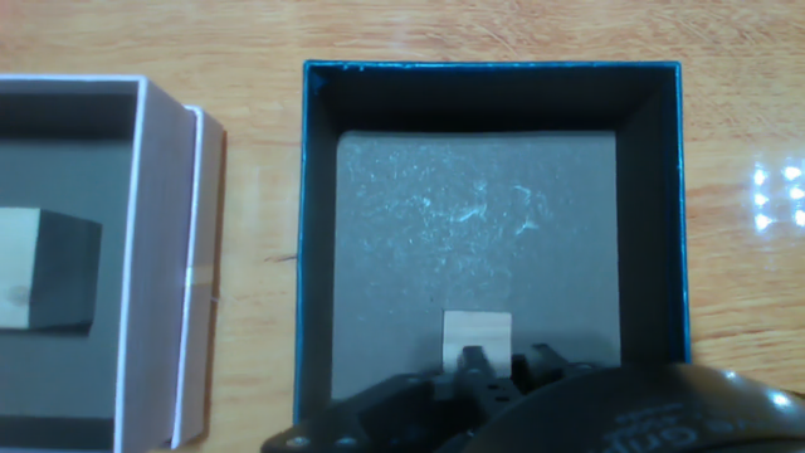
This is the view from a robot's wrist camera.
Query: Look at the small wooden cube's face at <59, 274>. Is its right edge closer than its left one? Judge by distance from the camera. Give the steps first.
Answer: Normal (right, down, forward): x=1.00, y=0.04, z=-0.01
Result: no
